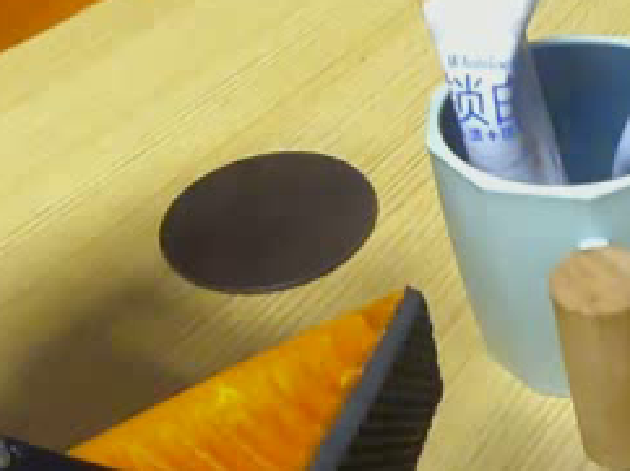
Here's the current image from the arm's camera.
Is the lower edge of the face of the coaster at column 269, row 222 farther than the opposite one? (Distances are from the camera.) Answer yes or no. No.
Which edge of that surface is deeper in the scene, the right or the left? Left.
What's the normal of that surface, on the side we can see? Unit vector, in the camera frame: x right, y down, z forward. [-0.28, -0.68, -0.68]
